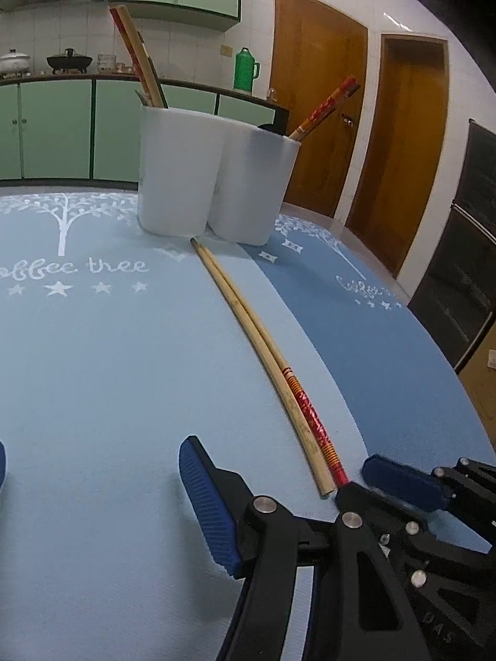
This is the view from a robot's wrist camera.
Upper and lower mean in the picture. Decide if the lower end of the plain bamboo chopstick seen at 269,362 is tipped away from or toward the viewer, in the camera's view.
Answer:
Toward the viewer.
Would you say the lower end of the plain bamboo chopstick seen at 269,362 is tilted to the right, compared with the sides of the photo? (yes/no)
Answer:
Yes.
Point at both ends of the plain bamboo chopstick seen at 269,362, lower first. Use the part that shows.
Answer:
327,494 and 191,239
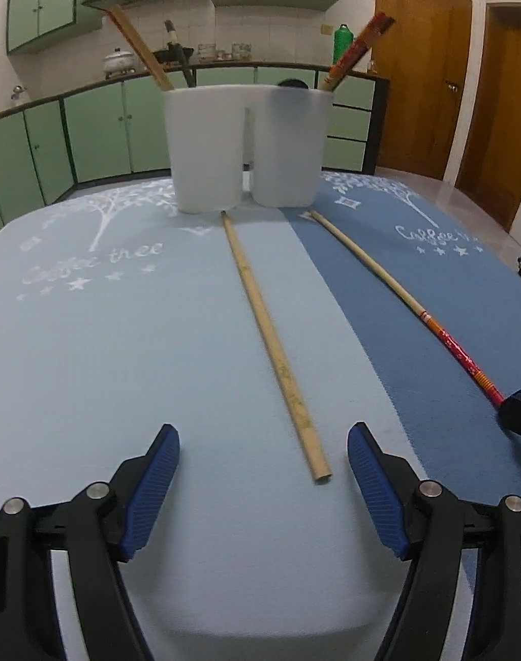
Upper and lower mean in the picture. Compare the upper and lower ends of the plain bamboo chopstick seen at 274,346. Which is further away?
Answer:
The upper end.
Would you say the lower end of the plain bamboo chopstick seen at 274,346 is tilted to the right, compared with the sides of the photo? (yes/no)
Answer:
Yes.
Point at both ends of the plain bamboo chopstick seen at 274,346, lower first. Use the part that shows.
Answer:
325,481 and 221,211
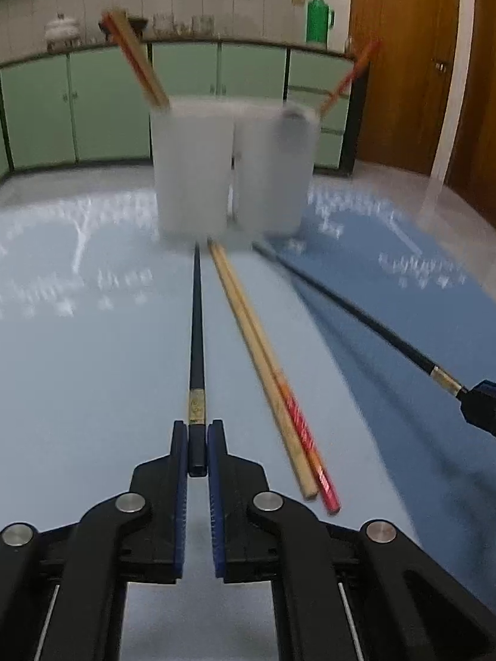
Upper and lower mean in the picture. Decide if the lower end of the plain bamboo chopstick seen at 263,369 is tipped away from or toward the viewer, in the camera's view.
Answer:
Toward the viewer.
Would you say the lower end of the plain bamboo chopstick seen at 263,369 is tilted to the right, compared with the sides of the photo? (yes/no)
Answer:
Yes.
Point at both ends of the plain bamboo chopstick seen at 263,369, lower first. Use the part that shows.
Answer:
312,498 and 209,242
